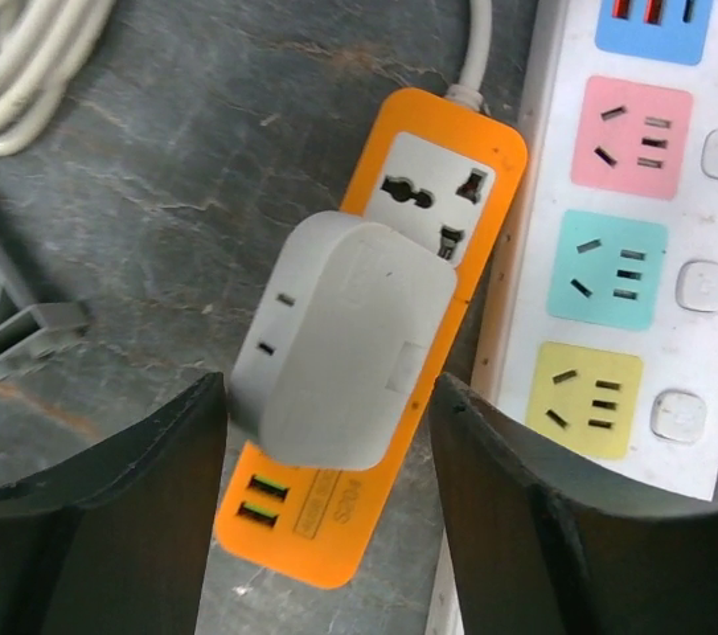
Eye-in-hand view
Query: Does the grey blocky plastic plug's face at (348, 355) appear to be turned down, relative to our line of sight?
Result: yes
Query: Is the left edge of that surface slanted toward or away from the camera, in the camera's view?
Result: toward
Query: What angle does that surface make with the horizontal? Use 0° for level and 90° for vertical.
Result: 38 degrees
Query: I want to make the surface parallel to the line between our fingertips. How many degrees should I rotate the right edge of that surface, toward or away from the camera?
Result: turn it 34 degrees toward the camera
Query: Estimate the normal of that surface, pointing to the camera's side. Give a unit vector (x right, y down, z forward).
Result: x=0.60, y=0.27, z=-0.76
